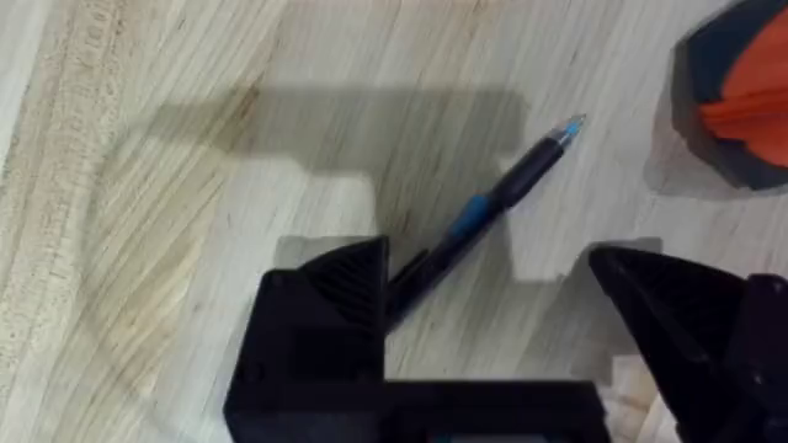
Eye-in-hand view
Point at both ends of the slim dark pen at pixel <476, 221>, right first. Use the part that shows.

<583, 115> and <377, 317>

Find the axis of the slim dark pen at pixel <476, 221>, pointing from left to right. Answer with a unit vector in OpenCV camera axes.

(0.71, -0.70, -0.04)

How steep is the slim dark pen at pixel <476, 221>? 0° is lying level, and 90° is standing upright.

1°.

